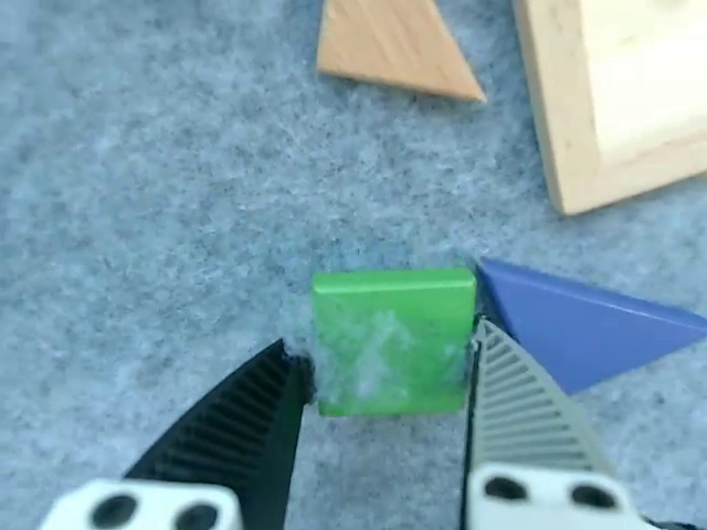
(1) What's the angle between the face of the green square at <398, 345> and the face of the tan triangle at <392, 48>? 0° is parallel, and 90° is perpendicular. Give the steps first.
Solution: Normal (right, down, forward): x=0.02, y=0.36, z=-0.93
Other normal: x=-0.01, y=0.50, z=-0.87
Result: 9 deg
